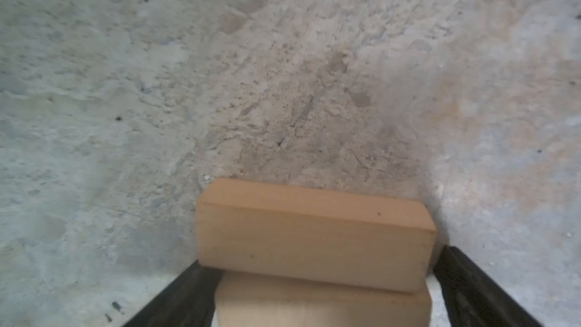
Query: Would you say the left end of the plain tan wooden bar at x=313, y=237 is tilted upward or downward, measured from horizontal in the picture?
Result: upward
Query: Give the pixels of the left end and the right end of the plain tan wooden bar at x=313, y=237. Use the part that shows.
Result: x=191, y=219 and x=436, y=256
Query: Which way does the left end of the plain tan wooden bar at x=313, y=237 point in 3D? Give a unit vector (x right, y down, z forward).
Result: x=-0.98, y=-0.15, z=0.13
